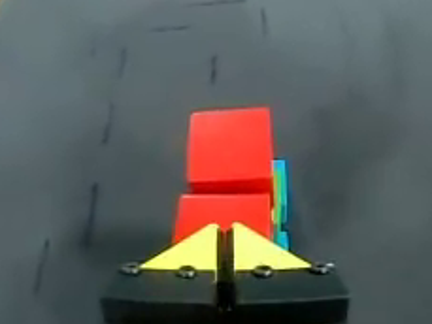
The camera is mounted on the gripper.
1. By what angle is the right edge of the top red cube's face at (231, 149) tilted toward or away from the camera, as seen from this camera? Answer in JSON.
{"direction": "toward", "degrees": 7}
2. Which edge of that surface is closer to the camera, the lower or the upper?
lower
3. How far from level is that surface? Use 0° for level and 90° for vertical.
2°
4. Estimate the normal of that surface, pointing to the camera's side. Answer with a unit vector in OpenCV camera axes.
(-0.13, -0.52, -0.84)
